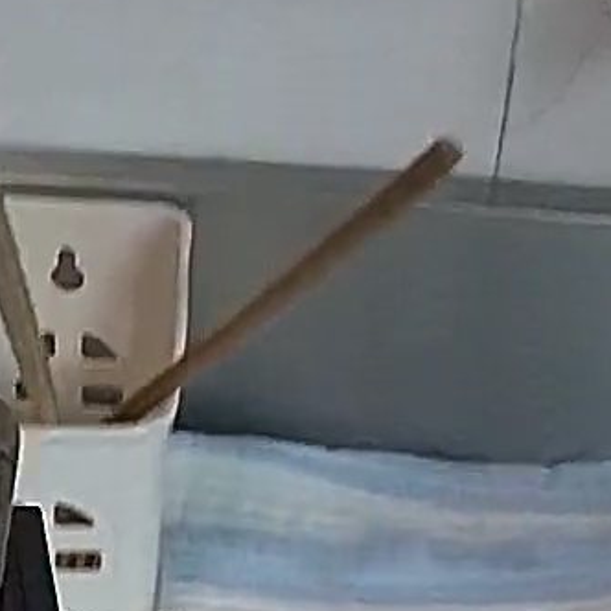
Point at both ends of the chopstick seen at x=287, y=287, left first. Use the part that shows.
x=114, y=424 and x=455, y=145
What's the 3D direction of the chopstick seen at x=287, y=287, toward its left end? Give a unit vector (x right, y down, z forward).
[-0.60, 0.46, 0.66]
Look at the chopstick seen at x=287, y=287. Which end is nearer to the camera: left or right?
The right end
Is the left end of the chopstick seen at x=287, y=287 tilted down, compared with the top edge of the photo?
Yes
